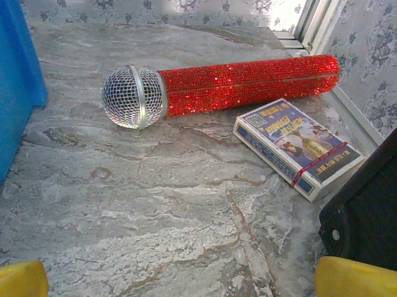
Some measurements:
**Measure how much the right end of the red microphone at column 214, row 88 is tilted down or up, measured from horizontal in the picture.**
Up by 8°

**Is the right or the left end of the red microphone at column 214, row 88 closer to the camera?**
Left

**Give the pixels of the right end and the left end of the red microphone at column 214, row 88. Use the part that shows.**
column 339, row 71 and column 103, row 104

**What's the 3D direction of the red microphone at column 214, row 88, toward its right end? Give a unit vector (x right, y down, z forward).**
(0.89, -0.20, 0.42)

